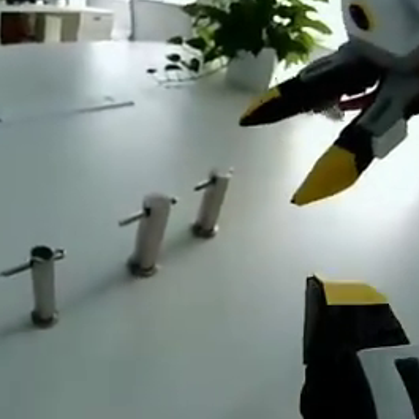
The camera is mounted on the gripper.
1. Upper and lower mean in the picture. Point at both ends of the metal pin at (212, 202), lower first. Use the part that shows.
(202, 236) and (221, 167)
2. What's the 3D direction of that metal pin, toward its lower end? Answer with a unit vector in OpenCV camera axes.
[-0.22, 0.80, 0.55]
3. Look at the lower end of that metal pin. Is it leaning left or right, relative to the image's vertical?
left
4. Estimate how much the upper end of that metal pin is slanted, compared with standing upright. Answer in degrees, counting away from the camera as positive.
-1
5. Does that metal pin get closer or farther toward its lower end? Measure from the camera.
farther
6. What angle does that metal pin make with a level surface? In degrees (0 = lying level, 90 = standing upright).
88 degrees
